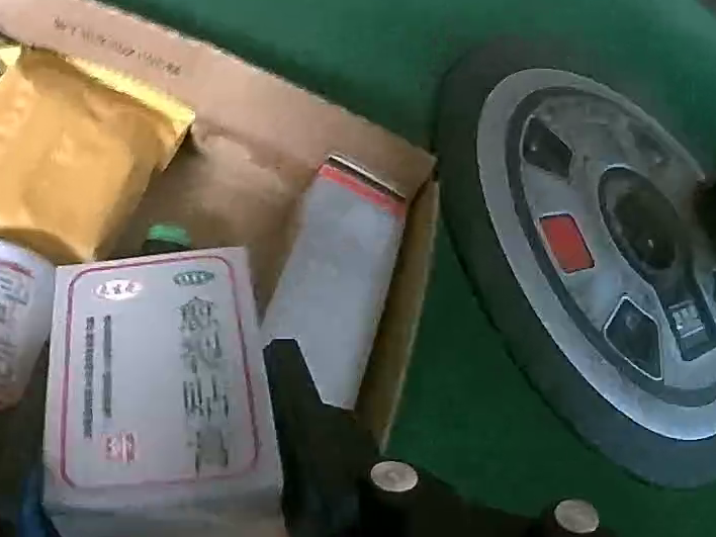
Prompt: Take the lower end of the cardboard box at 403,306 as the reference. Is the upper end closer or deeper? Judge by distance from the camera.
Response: deeper

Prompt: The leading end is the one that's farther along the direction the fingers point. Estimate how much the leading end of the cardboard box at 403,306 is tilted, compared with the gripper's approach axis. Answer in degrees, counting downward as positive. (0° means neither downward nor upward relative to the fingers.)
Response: -40

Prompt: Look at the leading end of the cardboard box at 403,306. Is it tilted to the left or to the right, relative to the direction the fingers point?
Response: right

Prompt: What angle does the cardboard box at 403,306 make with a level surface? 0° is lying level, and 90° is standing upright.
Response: 2 degrees

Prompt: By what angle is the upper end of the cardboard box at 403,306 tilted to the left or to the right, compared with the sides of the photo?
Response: 13 degrees right

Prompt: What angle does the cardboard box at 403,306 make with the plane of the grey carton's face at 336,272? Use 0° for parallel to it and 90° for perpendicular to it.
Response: 5 degrees

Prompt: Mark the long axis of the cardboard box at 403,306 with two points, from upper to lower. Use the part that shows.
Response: 431,172 and 368,437

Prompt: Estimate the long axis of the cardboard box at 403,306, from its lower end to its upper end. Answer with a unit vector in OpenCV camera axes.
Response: (0.23, -0.80, 0.56)

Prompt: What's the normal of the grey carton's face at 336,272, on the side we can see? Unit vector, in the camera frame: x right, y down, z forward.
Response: (0.32, -0.55, -0.77)

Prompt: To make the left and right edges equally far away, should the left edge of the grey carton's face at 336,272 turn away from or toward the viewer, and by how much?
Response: turn it 21 degrees away from the viewer

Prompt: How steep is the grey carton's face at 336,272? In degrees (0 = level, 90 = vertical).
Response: 6 degrees

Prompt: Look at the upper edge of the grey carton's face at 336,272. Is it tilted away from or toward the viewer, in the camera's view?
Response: away

